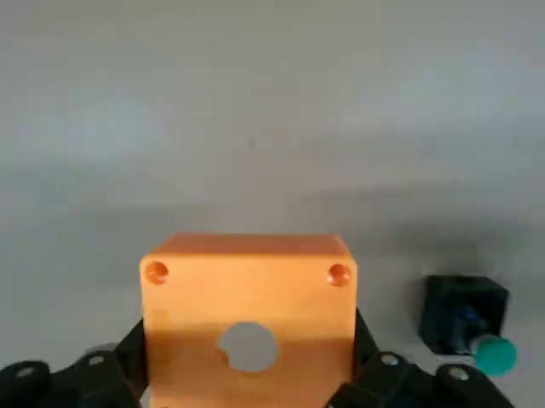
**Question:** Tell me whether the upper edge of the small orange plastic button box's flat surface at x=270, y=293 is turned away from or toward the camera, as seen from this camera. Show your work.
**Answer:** Normal (right, down, forward): [-0.03, 0.11, -0.99]
Result: toward

